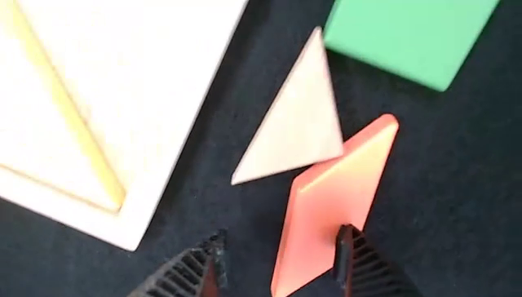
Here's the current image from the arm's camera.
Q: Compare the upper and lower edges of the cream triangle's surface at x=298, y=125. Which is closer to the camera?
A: upper
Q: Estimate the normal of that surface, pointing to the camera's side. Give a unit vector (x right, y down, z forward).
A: [-0.03, 0.33, -0.94]
